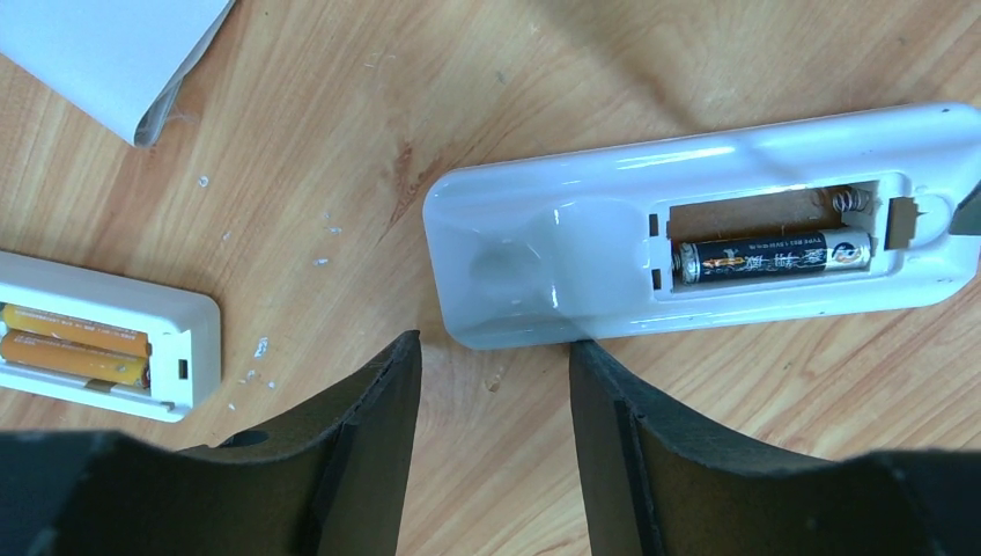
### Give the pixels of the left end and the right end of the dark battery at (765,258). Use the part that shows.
(674,267) and (871,247)

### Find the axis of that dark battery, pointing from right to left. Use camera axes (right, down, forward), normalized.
(-0.98, 0.10, 0.15)

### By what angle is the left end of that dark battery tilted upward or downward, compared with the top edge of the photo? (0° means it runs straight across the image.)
downward by 6°

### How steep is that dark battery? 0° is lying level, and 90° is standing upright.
1°

